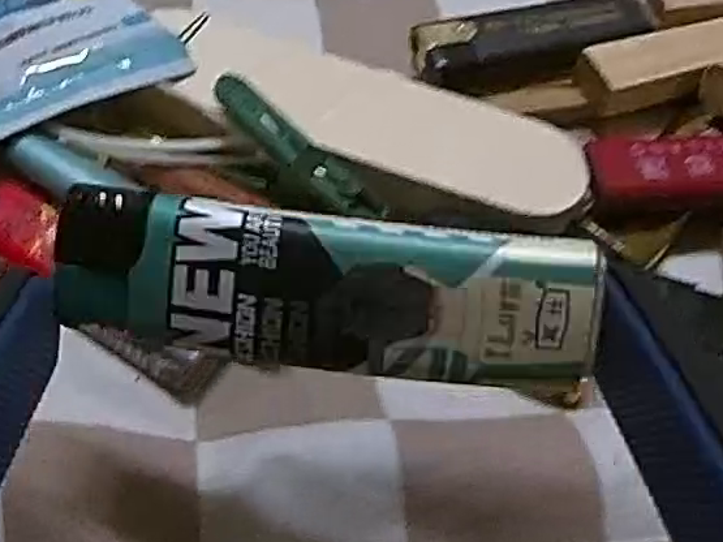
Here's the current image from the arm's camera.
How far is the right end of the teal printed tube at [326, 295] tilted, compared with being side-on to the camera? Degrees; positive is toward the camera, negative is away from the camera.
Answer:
4
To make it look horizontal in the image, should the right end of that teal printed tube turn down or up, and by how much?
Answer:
turn it 8° up
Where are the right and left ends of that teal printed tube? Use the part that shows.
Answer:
[600, 324] and [54, 248]
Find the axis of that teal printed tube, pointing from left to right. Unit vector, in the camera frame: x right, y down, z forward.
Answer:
(0.99, 0.13, -0.02)
